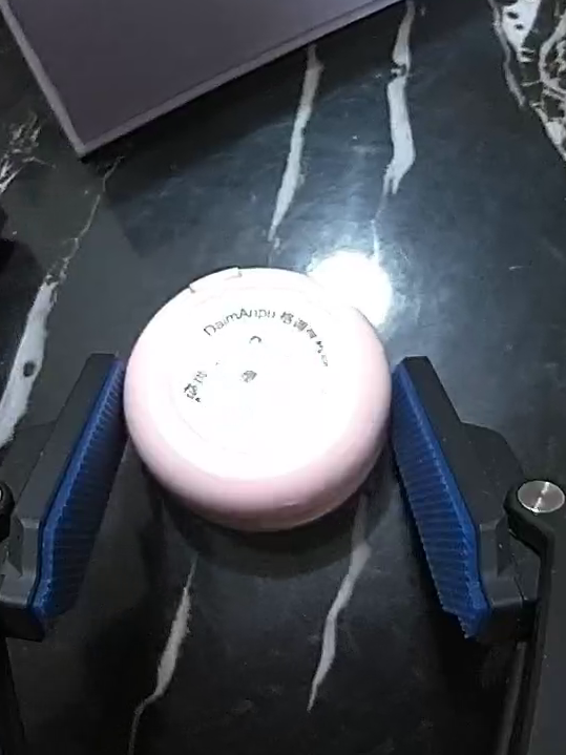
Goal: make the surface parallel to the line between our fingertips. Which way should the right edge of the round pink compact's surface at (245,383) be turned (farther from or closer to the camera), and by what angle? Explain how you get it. Normal (right, down, forward): (-0.07, -0.40, -0.91)
Line between the fingertips: (1.00, 0.00, 0.04)
Result: turn it 6 deg farther from the camera
